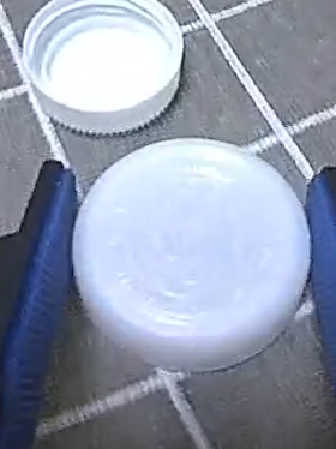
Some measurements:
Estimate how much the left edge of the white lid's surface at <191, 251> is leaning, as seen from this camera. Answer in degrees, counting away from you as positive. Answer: 1
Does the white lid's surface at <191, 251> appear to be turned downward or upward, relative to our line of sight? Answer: up
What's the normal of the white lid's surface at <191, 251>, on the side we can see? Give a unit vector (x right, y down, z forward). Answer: [-0.05, -0.33, -0.94]
